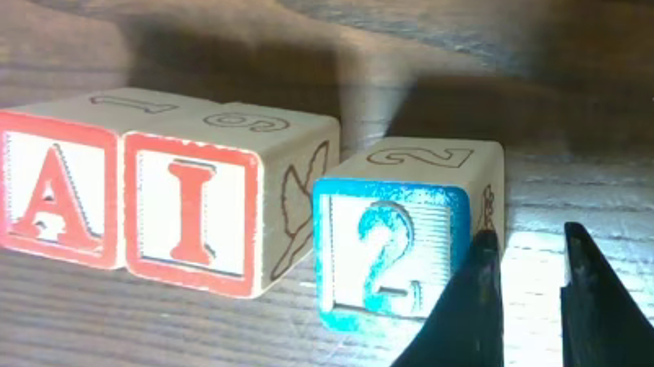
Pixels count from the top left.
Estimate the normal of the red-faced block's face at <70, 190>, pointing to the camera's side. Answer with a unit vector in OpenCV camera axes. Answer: (-0.47, 0.29, -0.83)
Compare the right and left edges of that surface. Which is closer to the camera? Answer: the right edge
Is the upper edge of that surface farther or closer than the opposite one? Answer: closer
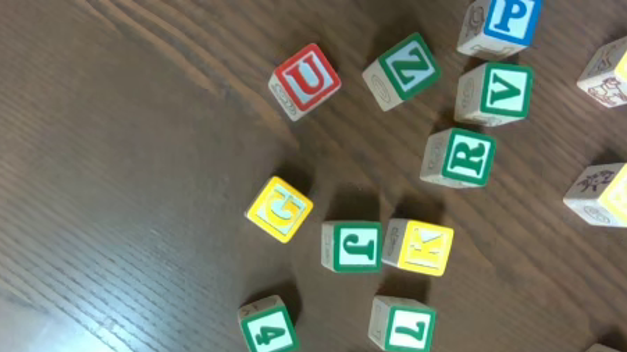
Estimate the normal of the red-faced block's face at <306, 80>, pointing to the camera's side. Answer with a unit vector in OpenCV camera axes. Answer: (0.22, -0.03, -0.97)
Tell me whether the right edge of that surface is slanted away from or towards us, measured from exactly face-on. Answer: away from us
